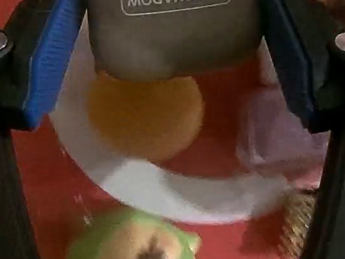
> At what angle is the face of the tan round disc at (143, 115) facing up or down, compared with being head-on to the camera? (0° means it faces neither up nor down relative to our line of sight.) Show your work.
Normal (right, down, forward): x=0.16, y=0.19, z=-0.97
Result: down by 9 degrees
